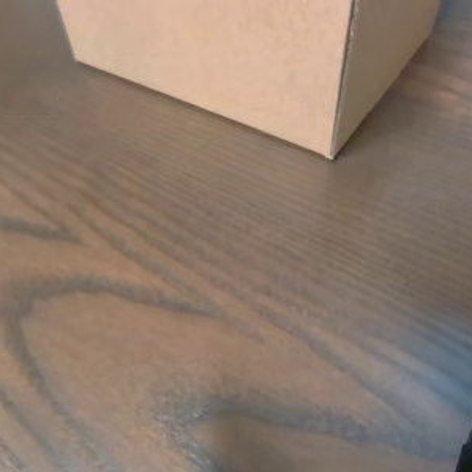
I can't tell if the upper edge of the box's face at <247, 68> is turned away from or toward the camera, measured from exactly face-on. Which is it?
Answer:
Toward
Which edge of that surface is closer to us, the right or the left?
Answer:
Right
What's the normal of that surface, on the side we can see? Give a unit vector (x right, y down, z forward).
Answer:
x=-0.56, y=0.67, z=-0.50
